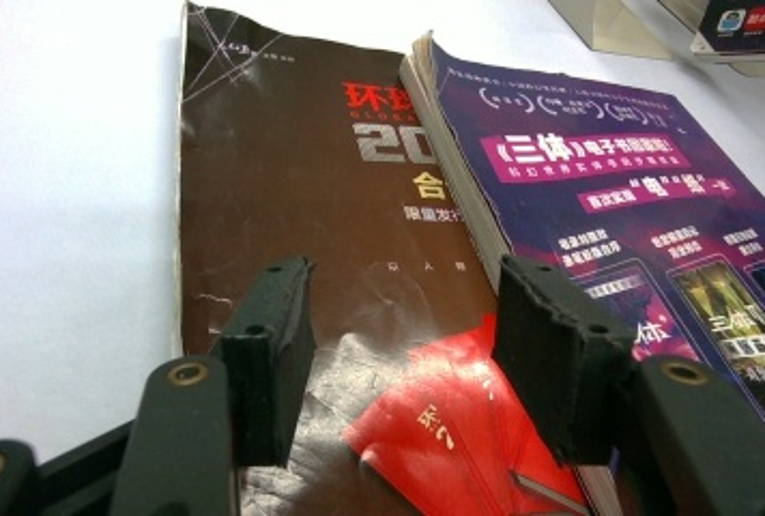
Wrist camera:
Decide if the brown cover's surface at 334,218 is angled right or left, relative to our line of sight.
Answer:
Right
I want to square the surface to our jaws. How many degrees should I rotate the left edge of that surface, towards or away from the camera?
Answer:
Turn it away from the camera by 16 degrees
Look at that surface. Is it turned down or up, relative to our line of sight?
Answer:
Up
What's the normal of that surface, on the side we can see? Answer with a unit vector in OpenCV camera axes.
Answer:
(0.30, -0.55, -0.78)
